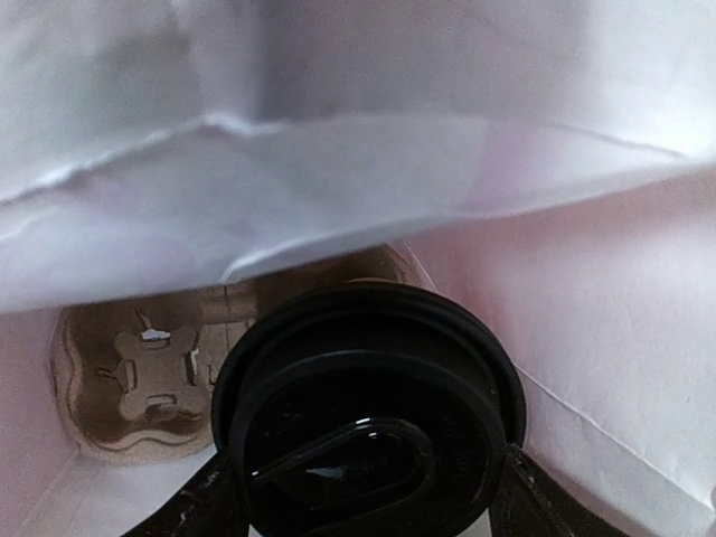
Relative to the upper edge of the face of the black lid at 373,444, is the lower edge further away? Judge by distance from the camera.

Yes

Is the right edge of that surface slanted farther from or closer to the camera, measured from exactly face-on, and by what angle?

Farther from the camera by 3 degrees

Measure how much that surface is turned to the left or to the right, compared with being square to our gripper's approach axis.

To the right by 1 degree

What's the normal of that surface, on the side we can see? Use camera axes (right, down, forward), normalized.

x=0.00, y=0.13, z=-0.99

